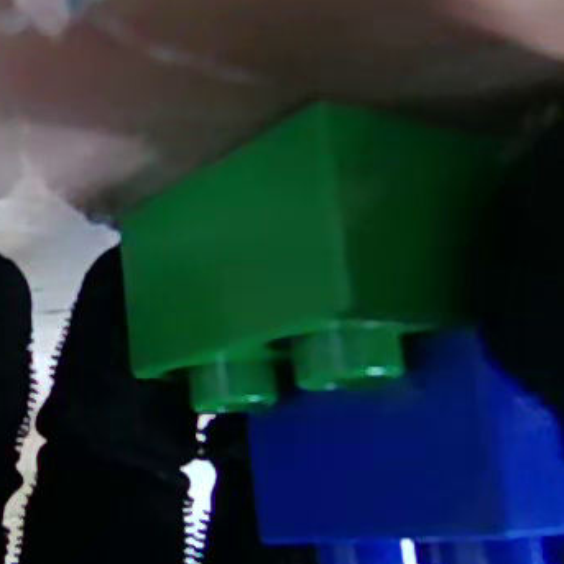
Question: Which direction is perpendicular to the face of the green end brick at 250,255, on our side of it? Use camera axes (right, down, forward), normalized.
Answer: x=-0.68, y=-0.09, z=-0.73

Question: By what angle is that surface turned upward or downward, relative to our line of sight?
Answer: 9 degrees up

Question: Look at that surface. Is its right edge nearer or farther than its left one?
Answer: nearer

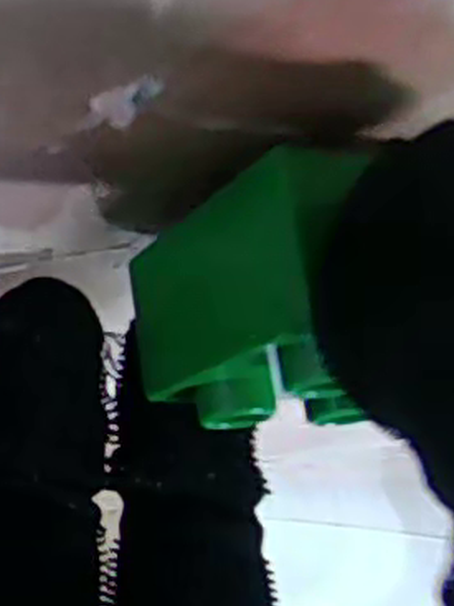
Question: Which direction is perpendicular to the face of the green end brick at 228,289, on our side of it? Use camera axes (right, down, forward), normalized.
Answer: x=-0.72, y=0.05, z=-0.69

